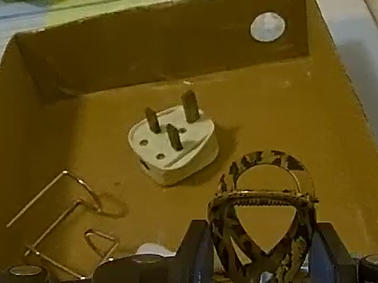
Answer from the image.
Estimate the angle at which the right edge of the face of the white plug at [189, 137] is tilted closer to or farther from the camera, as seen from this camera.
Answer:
13 degrees closer
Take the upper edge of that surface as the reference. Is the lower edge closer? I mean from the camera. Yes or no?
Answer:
Yes
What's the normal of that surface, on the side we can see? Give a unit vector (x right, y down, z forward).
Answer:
(-0.18, -0.59, -0.78)
